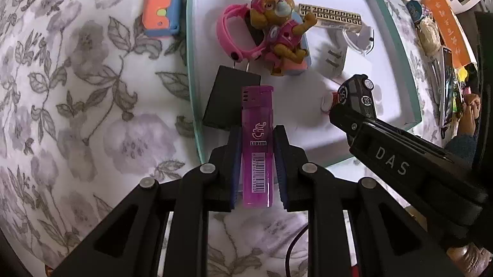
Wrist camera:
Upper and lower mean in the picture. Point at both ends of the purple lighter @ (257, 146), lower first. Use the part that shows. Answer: (256, 207) and (258, 85)
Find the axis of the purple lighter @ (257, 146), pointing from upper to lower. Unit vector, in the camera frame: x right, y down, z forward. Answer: (-0.02, 1.00, -0.01)
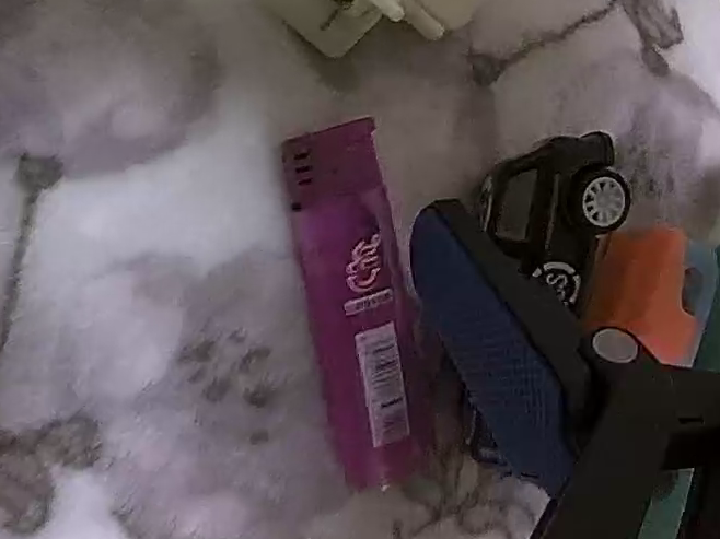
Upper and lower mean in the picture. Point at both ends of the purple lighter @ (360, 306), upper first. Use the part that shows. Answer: (324, 127) and (386, 484)
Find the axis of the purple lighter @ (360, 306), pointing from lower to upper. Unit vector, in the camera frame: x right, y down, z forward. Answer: (-0.20, -0.96, -0.20)
